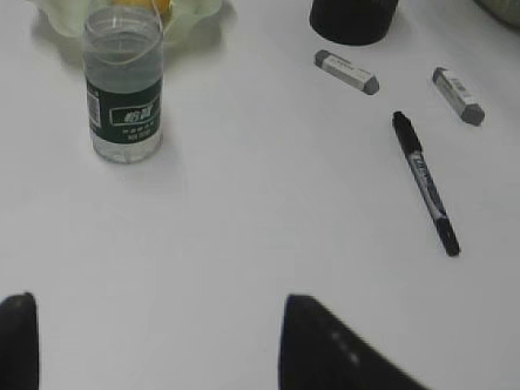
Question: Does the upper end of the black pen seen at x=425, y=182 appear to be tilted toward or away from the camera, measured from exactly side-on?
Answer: away

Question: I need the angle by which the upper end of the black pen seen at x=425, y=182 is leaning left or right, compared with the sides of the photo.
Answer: left by 22 degrees

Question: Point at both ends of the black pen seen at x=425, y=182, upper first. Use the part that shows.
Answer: x=396, y=112 and x=455, y=255

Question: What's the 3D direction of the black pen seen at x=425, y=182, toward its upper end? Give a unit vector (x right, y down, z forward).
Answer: [-0.13, -0.79, 0.60]

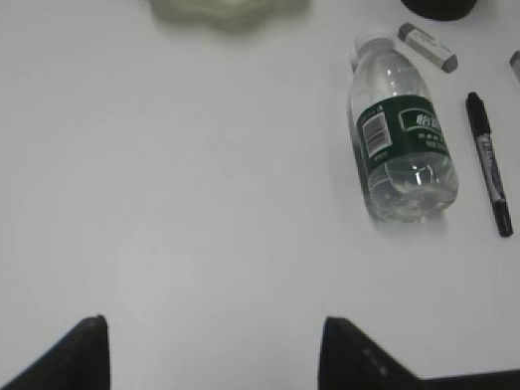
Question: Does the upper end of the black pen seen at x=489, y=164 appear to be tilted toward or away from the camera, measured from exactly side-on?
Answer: away

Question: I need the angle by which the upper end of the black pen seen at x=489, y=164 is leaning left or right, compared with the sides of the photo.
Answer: left by 14 degrees

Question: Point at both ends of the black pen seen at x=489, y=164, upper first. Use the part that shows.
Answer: x=471, y=93 and x=508, y=236

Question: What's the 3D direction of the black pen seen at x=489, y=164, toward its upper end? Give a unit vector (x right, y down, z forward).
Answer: [0.00, -0.85, 0.52]

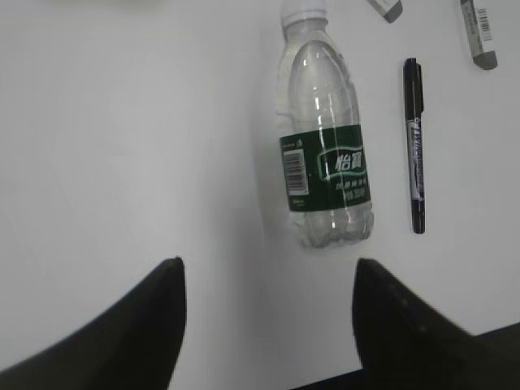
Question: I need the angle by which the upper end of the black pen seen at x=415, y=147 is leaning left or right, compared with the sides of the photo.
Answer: left by 2 degrees

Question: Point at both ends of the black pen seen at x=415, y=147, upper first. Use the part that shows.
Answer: x=413, y=58 and x=418, y=233

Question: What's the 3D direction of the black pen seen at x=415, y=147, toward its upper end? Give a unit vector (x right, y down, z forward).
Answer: [-0.05, -0.99, -0.09]

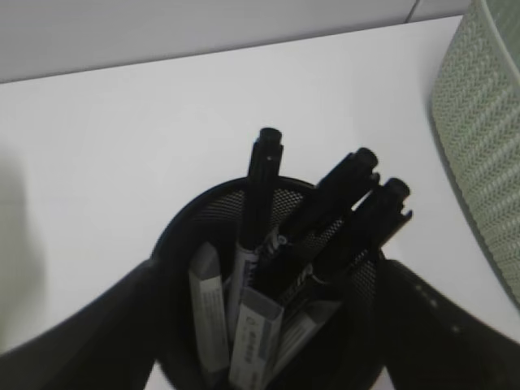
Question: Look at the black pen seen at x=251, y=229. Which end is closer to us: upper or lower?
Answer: upper

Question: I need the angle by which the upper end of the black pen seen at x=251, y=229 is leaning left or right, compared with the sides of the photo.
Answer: right by 14 degrees

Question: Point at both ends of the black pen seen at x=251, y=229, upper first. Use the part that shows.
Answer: x=276, y=129 and x=225, y=338

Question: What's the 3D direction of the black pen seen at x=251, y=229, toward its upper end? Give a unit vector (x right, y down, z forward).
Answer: [0.21, -0.86, -0.47]

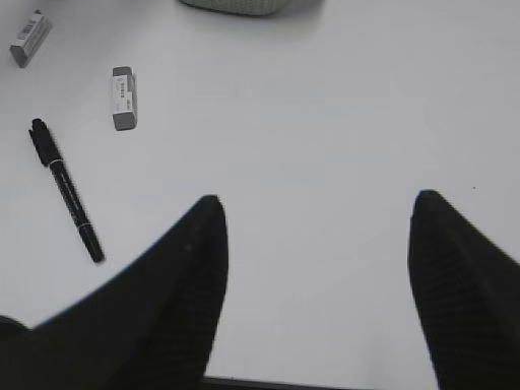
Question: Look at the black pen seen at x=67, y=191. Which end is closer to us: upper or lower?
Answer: lower

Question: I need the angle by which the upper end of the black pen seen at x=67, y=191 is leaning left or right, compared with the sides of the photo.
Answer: left by 25 degrees

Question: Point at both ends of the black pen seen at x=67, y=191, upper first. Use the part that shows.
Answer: x=33, y=119 and x=101, y=261

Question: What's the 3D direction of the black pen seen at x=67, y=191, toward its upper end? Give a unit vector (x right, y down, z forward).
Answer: [-0.52, -0.73, 0.45]

